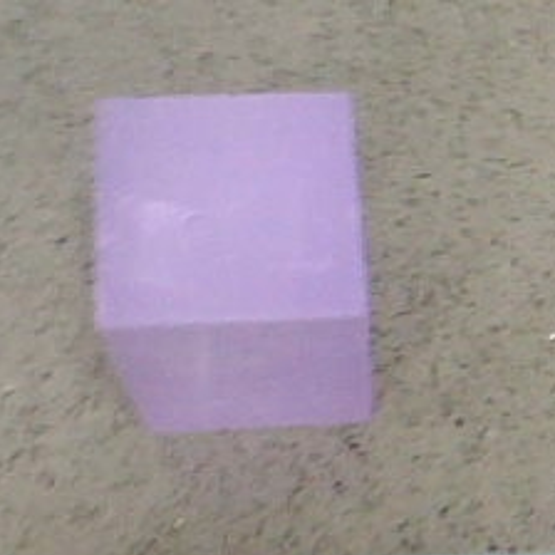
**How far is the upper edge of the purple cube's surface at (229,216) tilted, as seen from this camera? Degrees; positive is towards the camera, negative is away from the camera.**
-33

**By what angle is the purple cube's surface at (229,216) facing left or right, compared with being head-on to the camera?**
7° left.

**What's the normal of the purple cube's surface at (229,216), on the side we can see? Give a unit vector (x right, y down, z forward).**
(-0.07, -0.50, -0.86)

